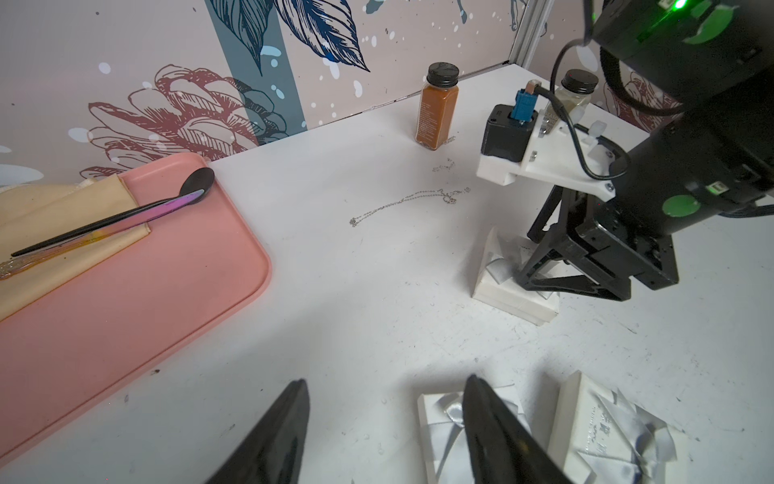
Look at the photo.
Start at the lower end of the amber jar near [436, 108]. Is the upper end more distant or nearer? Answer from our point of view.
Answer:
Nearer
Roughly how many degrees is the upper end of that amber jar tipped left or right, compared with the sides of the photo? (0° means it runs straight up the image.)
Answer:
Right by 11°
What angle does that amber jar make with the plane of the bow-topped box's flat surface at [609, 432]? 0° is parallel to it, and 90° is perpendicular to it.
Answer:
83°
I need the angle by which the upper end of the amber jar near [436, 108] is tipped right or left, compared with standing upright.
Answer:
Right by 1°
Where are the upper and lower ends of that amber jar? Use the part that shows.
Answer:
[445, 62] and [428, 149]
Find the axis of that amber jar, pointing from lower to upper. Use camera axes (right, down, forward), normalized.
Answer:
x=0.07, y=-0.63, z=-0.77
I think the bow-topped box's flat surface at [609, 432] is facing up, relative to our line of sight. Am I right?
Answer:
Yep
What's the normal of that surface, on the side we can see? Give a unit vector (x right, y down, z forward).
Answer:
x=-0.06, y=-0.63, z=-0.77
